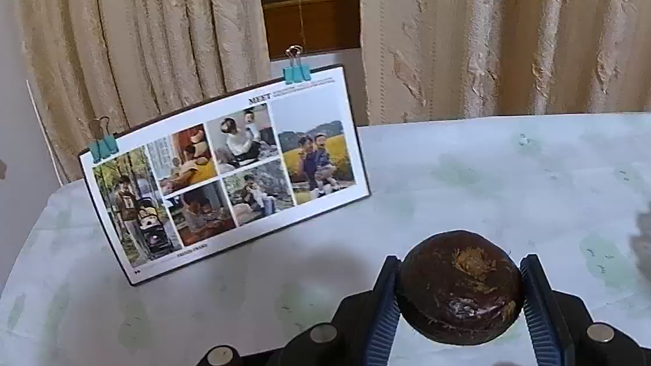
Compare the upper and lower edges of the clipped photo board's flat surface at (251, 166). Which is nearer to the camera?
the upper edge
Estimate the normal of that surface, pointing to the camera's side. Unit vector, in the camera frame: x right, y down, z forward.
x=0.25, y=0.25, z=-0.94
